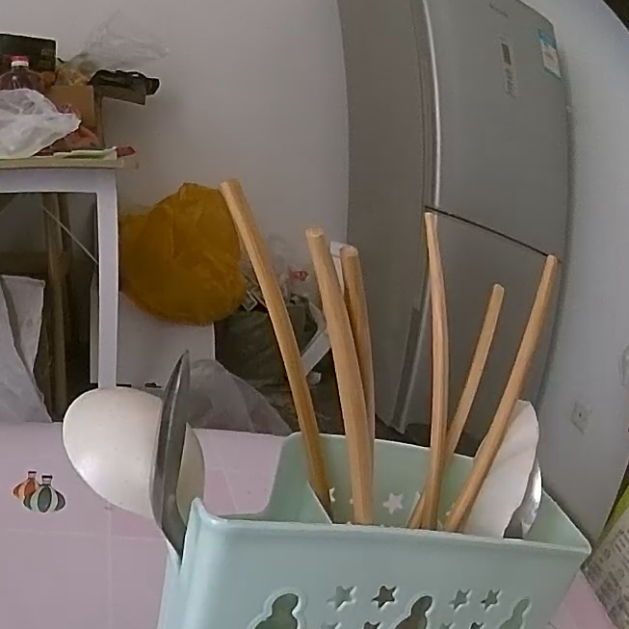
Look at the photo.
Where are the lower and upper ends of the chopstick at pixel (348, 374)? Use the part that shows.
(365, 524) and (314, 228)
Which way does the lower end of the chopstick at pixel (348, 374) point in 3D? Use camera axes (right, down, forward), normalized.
[0.16, 0.85, 0.50]
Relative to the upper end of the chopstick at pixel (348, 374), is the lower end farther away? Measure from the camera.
yes
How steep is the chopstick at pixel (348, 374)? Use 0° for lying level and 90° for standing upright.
63 deg
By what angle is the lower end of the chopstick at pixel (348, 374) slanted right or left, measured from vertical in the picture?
right by 10 deg
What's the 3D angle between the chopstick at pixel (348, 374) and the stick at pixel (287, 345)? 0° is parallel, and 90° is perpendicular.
22 deg
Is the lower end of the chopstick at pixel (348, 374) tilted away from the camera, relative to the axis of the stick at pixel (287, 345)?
yes
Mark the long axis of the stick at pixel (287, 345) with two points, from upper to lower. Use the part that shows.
(227, 180) and (325, 517)
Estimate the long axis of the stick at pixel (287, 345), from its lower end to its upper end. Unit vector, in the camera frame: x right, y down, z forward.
[-0.23, -0.96, -0.15]
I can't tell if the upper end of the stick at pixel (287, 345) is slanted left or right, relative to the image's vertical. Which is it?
left
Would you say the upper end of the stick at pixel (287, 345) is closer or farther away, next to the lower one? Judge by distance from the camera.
closer
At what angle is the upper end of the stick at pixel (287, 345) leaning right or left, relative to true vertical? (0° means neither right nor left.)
left by 24 deg
